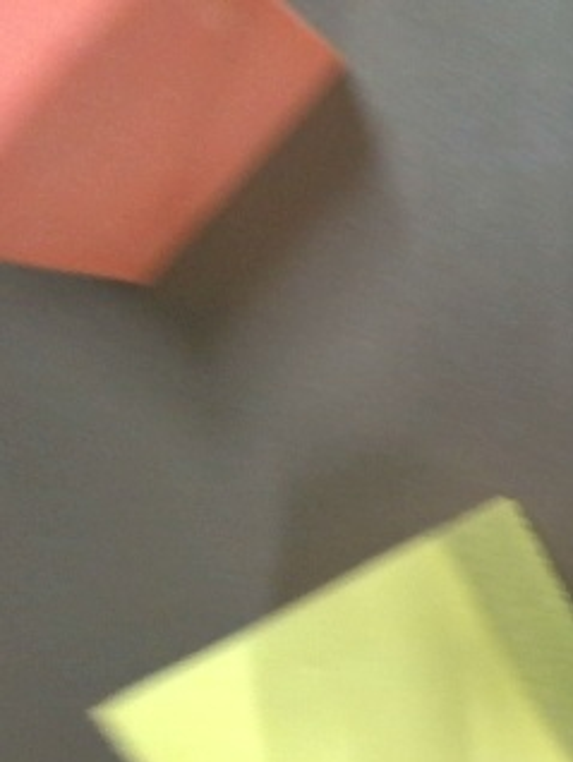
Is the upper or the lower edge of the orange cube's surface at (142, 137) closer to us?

upper

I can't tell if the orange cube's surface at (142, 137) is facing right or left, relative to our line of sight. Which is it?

right

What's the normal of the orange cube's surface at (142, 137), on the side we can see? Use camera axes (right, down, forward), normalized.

[0.69, 0.68, -0.26]

